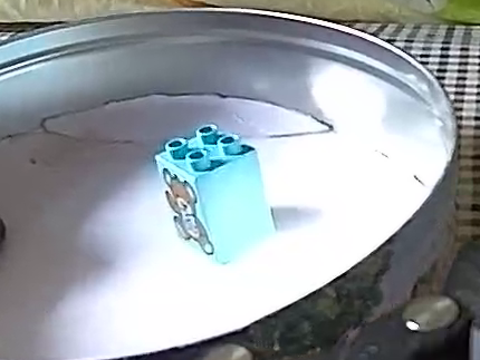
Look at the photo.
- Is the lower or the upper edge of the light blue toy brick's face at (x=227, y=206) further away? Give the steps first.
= Normal (right, down, forward): x=0.56, y=0.25, z=-0.79
Result: Lower
